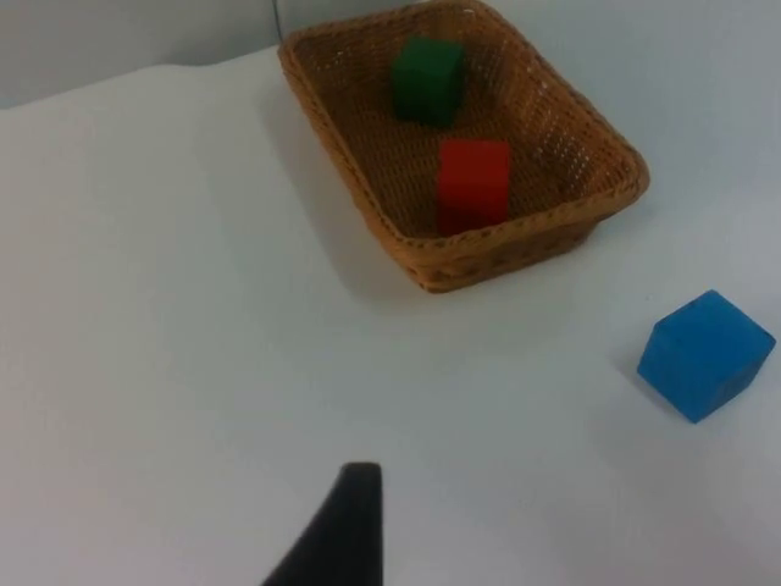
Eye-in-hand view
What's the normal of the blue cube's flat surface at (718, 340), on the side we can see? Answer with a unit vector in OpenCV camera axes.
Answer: [-0.03, -0.65, -0.76]
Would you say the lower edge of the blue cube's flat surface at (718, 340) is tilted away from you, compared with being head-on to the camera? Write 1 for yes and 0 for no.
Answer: 0
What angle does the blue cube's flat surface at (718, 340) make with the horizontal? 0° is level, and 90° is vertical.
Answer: 1°
